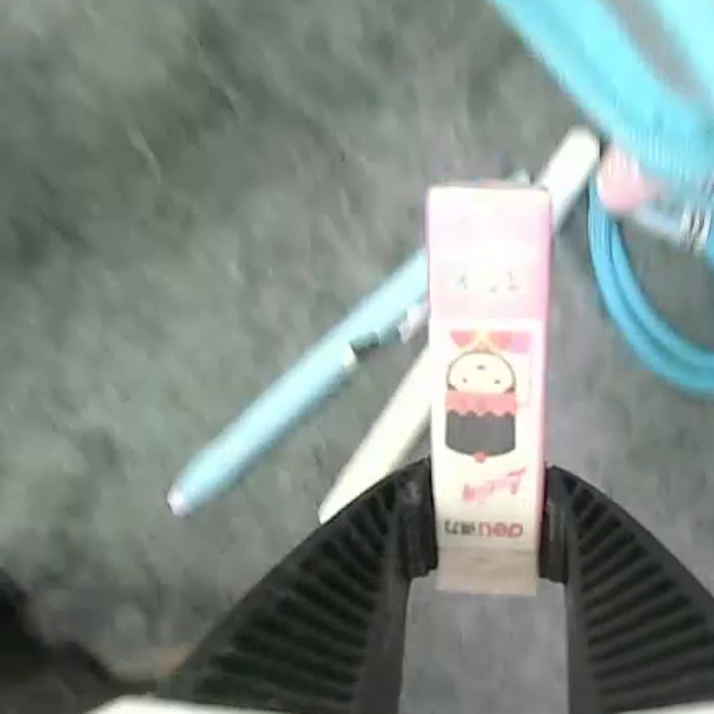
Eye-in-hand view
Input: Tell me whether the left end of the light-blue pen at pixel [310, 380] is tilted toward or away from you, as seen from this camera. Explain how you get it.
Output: Ends: left [173, 512]; right [433, 262]
Axis, right to left (right, down, forward): [-0.69, 0.69, 0.22]
Result: Away.
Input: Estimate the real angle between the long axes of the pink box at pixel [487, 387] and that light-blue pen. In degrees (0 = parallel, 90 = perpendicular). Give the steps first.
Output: Ends: lower [492, 593]; upper [483, 183]
Axis, upper to lower (right, down, forward): [0.08, 0.95, 0.30]
Other ends: right [433, 262]; left [173, 512]
Other axis, left to right: [0.69, -0.69, -0.22]
Result: 48°.
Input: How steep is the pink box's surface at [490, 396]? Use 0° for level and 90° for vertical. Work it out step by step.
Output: Normal (right, down, forward): [-0.22, 0.31, -0.93]
Up: [-0.10, 0.15, -0.98]
Result: 12°.
